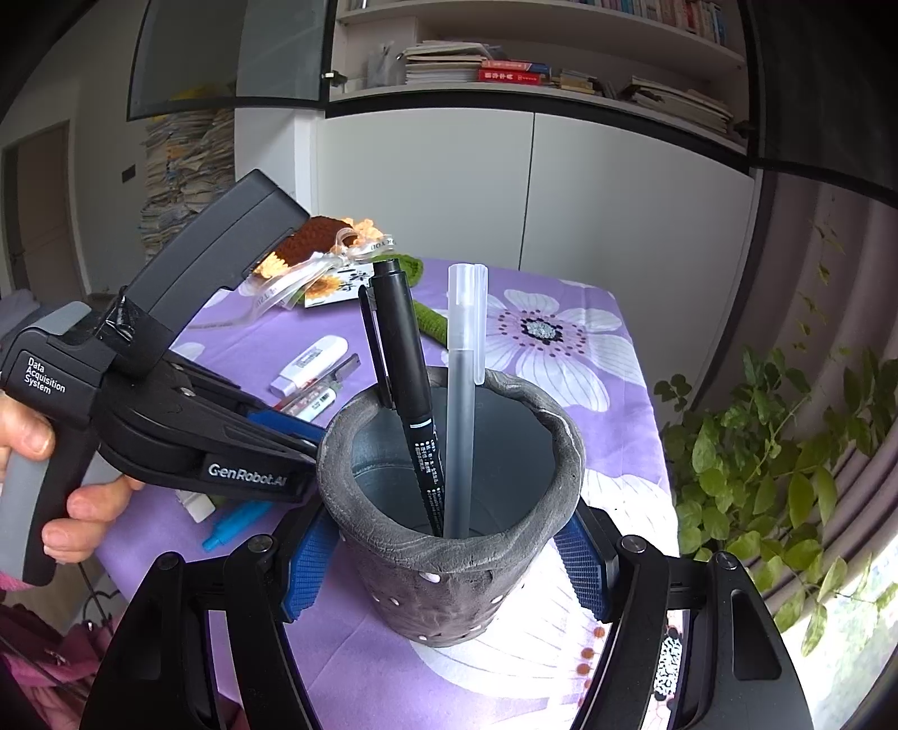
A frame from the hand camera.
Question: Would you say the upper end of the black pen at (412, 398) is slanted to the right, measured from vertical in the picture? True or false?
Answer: false

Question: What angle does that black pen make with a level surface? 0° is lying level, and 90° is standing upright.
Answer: 67 degrees

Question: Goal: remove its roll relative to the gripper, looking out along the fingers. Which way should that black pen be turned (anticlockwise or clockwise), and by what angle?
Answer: turn it clockwise by 10 degrees

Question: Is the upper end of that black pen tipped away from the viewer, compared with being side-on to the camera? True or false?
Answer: false

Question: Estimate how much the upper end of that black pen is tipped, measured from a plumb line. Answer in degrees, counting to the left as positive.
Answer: 12

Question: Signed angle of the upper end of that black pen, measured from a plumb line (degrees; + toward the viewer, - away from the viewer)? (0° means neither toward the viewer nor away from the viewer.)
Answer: -21

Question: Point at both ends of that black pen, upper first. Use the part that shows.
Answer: (384, 259) and (444, 535)

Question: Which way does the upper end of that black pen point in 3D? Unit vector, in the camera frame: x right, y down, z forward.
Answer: (-0.17, -0.96, -0.23)

